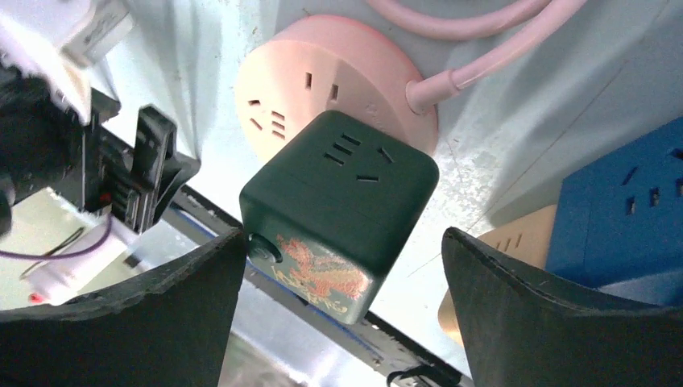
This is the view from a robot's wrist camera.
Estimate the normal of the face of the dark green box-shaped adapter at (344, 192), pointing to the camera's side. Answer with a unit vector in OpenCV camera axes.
[0.08, -0.55, -0.83]
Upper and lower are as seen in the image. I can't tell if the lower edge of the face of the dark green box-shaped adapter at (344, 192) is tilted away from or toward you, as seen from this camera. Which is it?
Toward
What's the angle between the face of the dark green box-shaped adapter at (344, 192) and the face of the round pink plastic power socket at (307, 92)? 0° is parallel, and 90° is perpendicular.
83°
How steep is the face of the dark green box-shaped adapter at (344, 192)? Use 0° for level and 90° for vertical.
85°
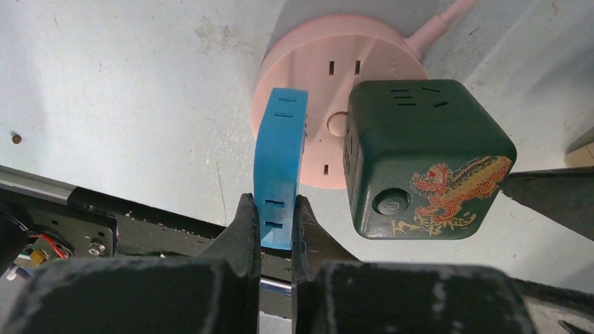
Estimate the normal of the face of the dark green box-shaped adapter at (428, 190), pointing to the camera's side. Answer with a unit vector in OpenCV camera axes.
[0.02, 0.61, -0.79]
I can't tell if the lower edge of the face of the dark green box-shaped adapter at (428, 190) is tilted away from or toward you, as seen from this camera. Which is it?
Away
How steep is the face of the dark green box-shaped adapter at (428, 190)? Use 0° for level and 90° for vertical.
4°
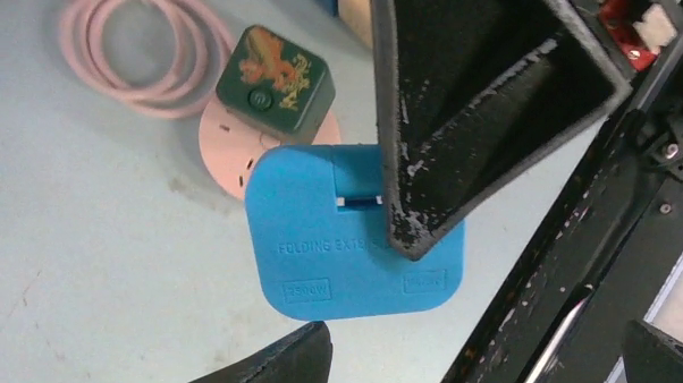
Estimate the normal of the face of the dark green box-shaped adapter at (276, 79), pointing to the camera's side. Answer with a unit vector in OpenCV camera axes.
[-0.08, -0.10, -0.99]
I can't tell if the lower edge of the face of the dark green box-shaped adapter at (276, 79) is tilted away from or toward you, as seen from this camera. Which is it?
Toward
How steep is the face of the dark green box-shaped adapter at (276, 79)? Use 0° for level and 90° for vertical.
2°
